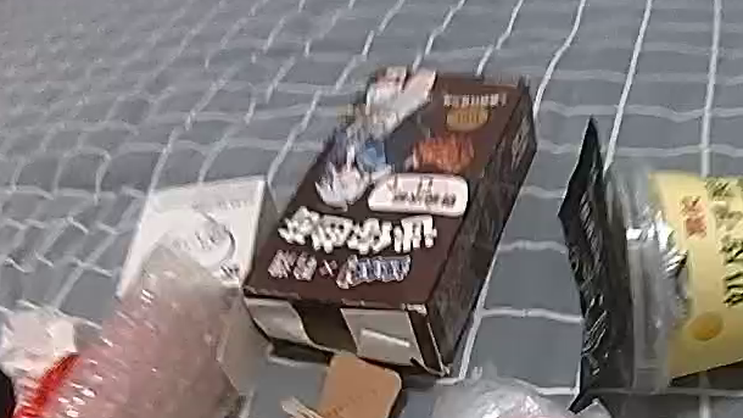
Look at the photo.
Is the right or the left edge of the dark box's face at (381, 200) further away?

left

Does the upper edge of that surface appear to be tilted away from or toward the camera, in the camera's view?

away

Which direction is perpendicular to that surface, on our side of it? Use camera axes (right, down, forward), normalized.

[-0.31, -0.70, -0.64]

